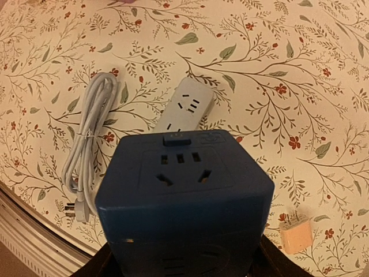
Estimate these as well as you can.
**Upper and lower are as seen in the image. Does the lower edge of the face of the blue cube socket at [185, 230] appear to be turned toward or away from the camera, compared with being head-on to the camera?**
Away from the camera.

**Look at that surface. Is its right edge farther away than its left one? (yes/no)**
Yes.

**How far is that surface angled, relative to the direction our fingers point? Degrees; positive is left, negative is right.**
-7

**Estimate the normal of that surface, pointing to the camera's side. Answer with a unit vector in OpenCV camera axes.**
[0.11, 0.35, -0.93]

